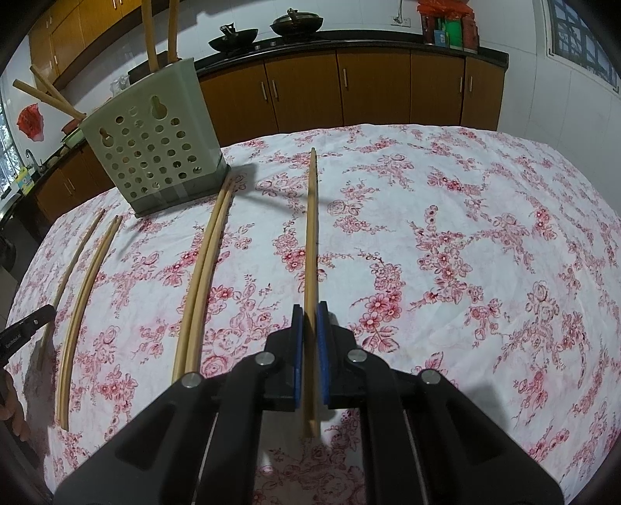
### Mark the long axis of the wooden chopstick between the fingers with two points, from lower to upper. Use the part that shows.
[308, 437] and [313, 147]

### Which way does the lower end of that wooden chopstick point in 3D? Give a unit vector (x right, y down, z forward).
x=-0.02, y=0.76, z=-0.65

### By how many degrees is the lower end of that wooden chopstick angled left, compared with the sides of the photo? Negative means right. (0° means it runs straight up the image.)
1

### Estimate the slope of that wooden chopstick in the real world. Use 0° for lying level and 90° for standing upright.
0 deg.

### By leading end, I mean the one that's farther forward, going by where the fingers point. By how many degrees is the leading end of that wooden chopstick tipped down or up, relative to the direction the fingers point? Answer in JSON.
{"direction": "up", "degrees": 35}

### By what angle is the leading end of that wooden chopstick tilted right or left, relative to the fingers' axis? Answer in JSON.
{"direction": "right", "degrees": 1}

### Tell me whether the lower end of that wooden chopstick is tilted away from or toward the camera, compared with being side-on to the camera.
Toward.

